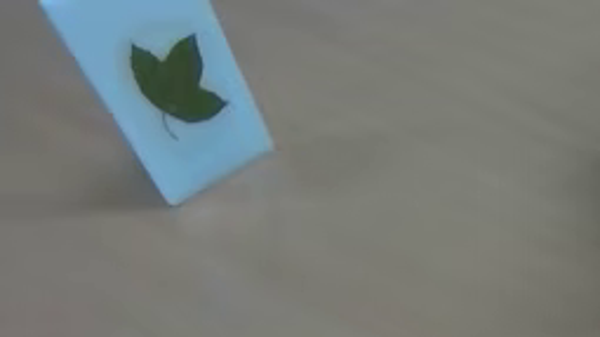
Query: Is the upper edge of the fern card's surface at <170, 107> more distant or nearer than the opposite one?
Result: nearer
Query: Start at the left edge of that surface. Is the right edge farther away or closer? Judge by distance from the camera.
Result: farther away
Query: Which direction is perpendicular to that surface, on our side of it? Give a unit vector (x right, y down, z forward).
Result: [0.55, 0.28, -0.78]
